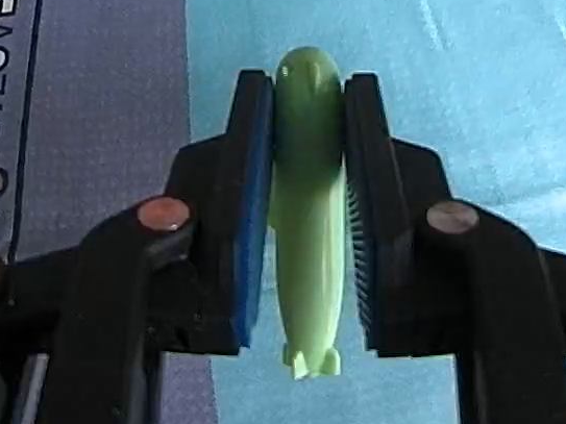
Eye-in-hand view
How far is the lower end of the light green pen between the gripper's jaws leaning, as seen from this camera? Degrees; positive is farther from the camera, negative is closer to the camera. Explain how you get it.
Ends: lower (313, 378); upper (308, 47)
Axis, upper to lower (right, down, forward): [0.02, 0.94, 0.35]
Result: 22
